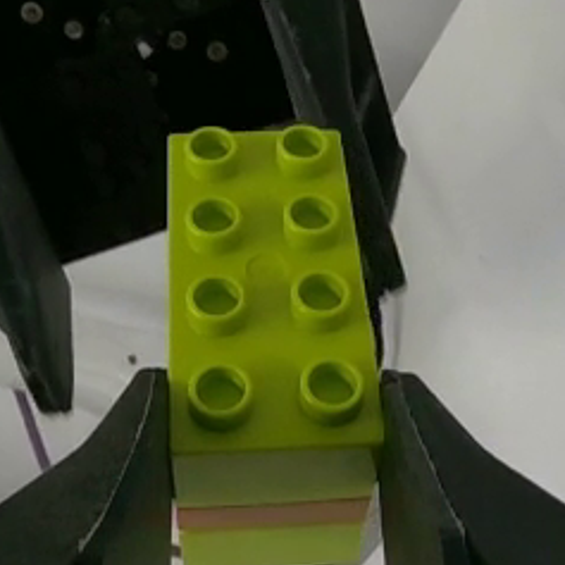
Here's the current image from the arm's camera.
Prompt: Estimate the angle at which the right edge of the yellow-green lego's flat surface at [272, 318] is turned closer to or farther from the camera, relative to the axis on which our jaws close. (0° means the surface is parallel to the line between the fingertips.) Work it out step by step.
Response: Normal (right, down, forward): [0.00, -0.58, -0.82]
Line between the fingertips: [1.00, -0.01, -0.01]
Result: 0°

